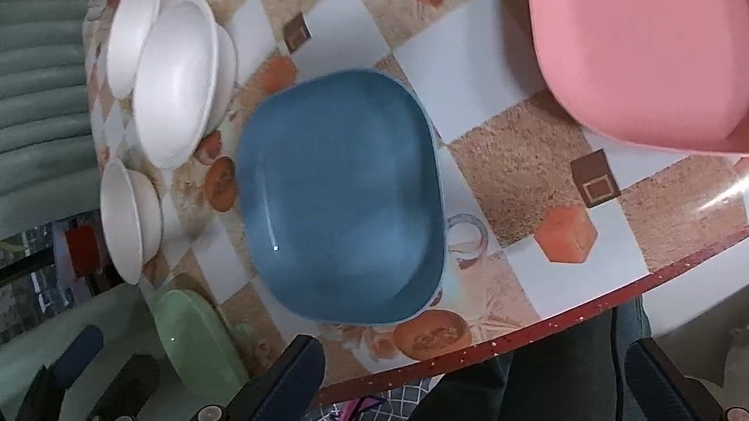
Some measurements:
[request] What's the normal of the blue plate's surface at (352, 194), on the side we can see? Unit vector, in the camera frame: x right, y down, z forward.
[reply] x=-0.47, y=0.20, z=-0.86
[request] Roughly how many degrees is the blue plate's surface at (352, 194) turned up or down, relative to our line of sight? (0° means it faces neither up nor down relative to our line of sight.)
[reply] Down by 11°.
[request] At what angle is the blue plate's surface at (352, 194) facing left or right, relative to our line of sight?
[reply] Left by 32°.
